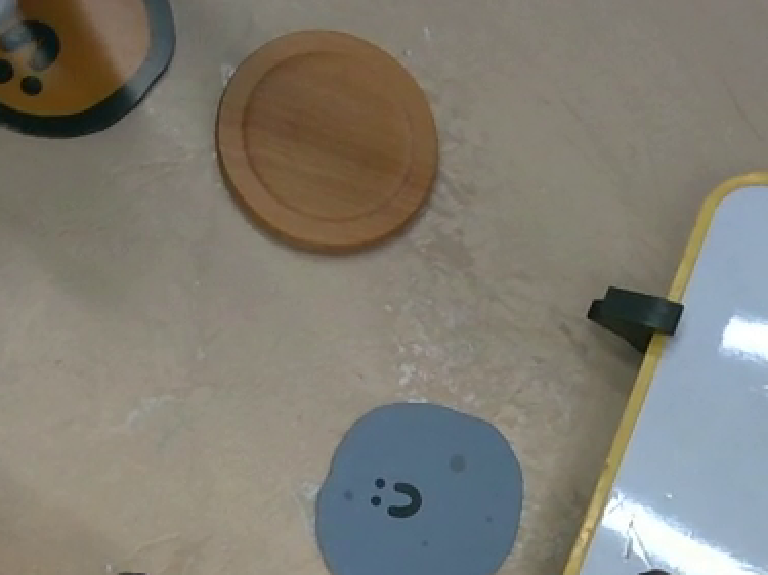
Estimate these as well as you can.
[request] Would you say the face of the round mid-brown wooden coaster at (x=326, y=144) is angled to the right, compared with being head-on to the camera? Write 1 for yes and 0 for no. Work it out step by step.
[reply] Normal (right, down, forward): (0.20, -0.27, -0.94)
Result: 1
